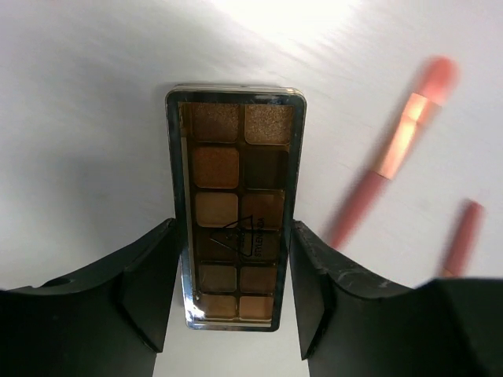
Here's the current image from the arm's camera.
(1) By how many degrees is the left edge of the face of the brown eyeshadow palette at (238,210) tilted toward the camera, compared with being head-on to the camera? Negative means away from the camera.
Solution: 1
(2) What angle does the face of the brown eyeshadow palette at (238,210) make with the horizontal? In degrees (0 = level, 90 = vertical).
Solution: 8 deg
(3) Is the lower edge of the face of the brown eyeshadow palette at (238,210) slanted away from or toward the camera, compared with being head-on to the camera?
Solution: away from the camera
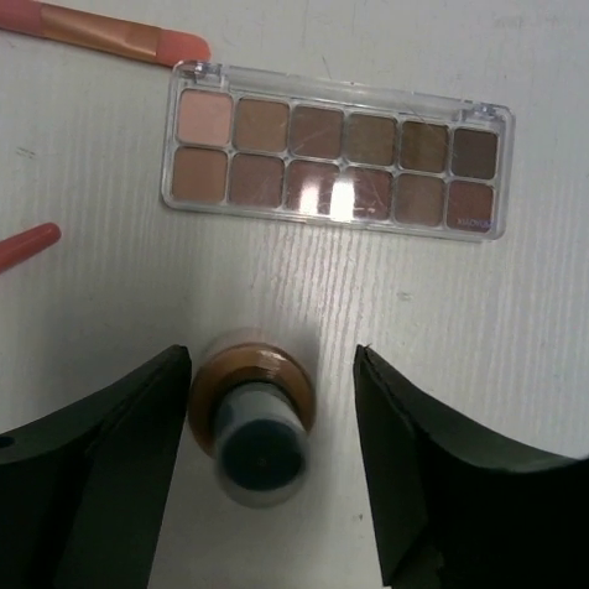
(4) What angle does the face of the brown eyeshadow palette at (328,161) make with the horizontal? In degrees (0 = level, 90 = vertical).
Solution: 1 deg
